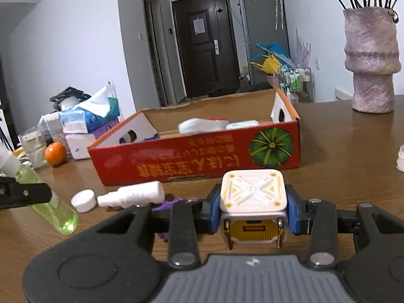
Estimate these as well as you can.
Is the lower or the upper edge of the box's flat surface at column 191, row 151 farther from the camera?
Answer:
lower
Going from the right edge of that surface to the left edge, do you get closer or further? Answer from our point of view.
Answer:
further
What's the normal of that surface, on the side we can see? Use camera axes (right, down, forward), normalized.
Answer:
[-0.17, 0.47, -0.86]
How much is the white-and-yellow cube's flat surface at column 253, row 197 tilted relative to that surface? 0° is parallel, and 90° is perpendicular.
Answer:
81 degrees
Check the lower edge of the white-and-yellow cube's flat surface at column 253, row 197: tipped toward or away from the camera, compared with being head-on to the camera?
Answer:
toward
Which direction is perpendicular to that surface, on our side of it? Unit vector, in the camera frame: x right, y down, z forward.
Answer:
[-0.12, -0.80, -0.59]
